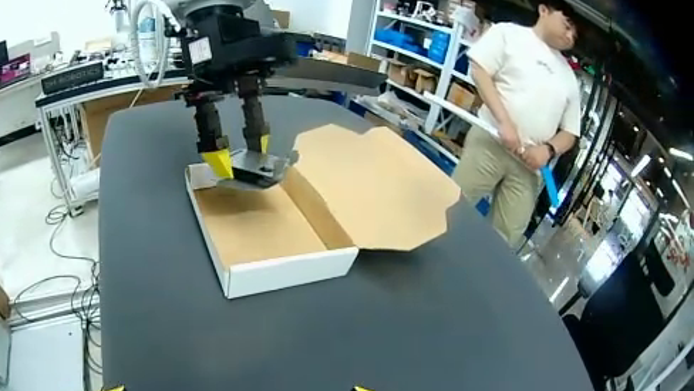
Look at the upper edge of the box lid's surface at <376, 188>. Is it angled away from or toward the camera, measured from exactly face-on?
Away

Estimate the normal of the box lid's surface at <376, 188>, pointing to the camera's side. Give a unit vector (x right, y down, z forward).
(0.01, -0.74, -0.67)

